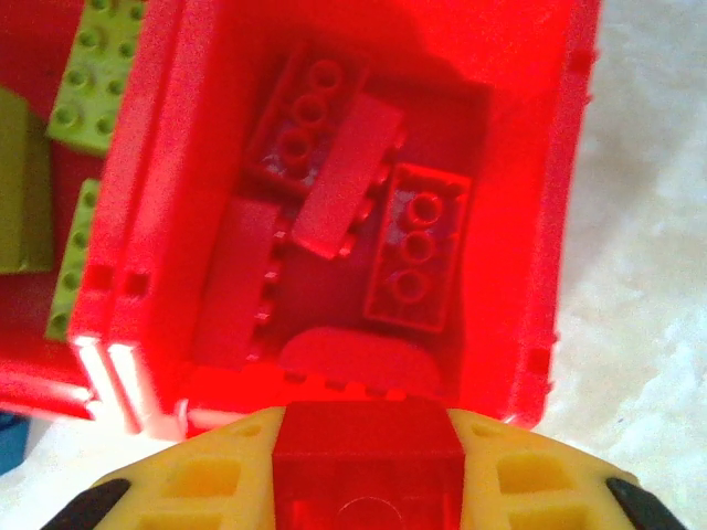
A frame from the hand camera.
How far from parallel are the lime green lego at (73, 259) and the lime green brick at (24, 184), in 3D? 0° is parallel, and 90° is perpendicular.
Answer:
14 degrees.
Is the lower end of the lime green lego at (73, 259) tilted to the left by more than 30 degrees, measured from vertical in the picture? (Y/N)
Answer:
N
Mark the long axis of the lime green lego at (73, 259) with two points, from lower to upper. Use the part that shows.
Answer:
(54, 340) and (92, 180)
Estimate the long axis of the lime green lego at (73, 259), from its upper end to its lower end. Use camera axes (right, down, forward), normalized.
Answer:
(-0.20, 0.98, -0.06)
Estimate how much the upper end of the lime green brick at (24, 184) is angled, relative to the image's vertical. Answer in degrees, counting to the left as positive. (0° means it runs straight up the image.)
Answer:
3
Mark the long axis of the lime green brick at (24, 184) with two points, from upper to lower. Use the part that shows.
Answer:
(19, 91) and (28, 272)
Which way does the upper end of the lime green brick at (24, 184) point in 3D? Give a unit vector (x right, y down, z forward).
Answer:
(0.06, -0.99, -0.14)
